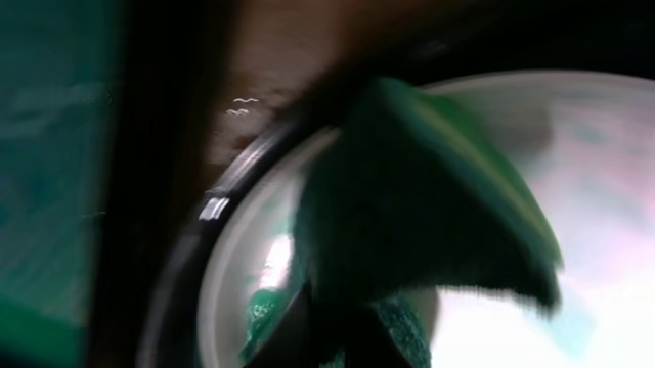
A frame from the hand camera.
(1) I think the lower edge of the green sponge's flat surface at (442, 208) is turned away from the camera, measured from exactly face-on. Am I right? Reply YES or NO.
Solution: YES
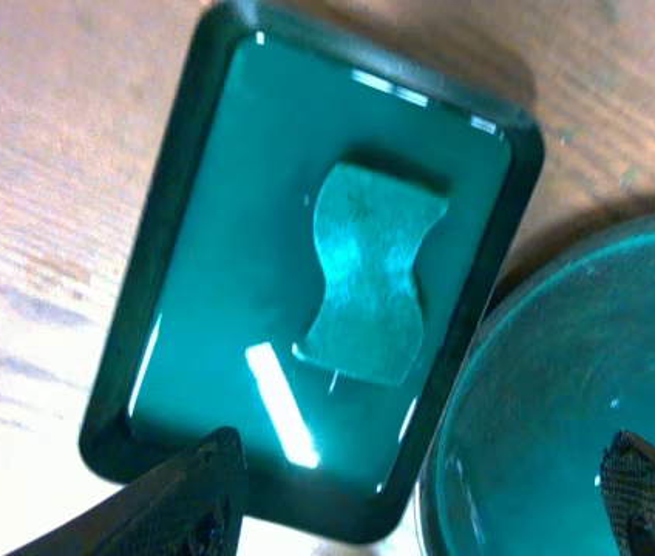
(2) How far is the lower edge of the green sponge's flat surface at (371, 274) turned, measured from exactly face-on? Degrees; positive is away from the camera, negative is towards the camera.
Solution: 14
